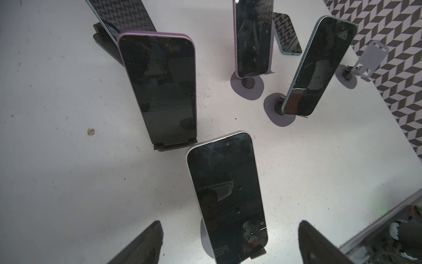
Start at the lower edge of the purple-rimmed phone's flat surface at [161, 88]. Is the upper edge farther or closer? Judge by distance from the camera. Closer
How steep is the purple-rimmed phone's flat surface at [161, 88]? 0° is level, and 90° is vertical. 70 degrees
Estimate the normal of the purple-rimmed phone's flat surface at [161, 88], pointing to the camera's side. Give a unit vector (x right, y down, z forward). (0.28, 0.72, -0.64)
